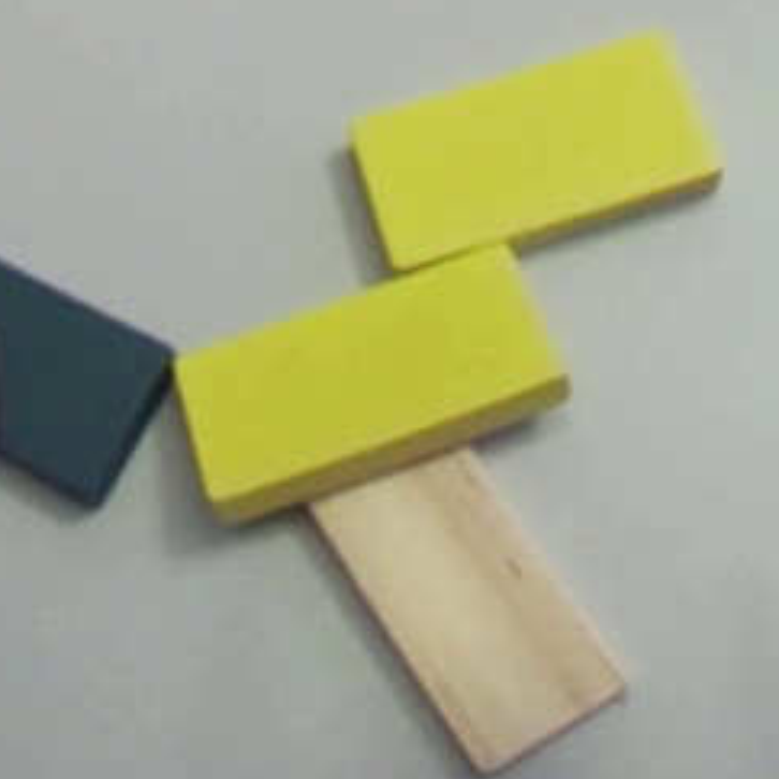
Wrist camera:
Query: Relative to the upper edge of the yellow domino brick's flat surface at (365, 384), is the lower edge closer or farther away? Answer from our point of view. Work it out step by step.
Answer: Normal (right, down, forward): x=-0.15, y=-0.44, z=-0.89
Result: closer
